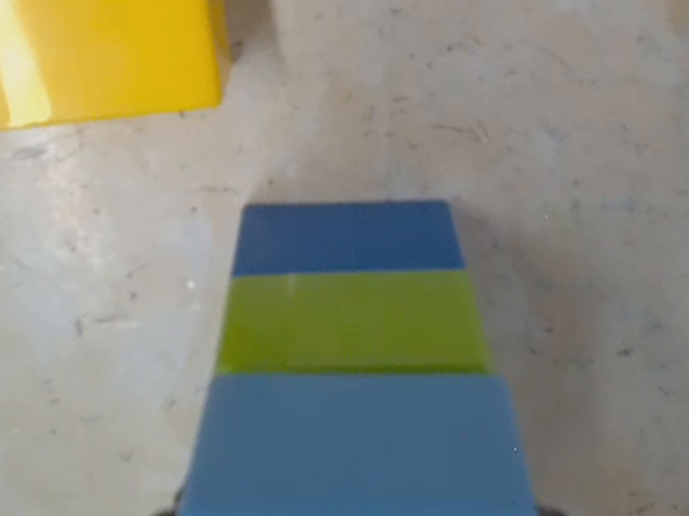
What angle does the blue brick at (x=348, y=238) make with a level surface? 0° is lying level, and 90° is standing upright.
3°

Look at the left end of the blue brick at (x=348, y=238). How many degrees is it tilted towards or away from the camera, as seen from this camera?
away by 2°

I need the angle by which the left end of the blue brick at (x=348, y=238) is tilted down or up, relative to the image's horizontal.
0°

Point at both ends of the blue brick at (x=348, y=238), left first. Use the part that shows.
(x=234, y=238) and (x=463, y=237)

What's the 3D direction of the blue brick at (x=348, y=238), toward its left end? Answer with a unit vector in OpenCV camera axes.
x=-1.00, y=0.00, z=0.05

